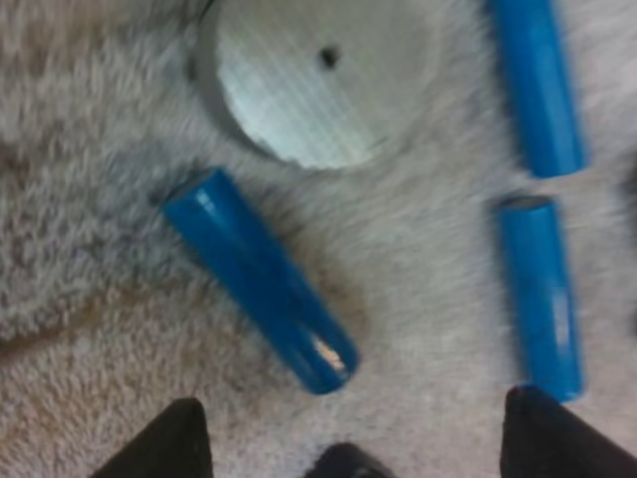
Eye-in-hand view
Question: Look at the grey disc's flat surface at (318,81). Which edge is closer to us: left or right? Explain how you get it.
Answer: Normal (right, down, forward): [0.35, 0.12, -0.93]
Result: left

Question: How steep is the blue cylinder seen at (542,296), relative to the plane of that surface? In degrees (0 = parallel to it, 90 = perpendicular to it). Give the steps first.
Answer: Ends: upper (521,197); lower (564,400)
Axis, lower to upper (right, down, forward): [-0.27, -0.94, -0.21]
Other normal: [0.35, 0.12, -0.93]
Result: 1 degree

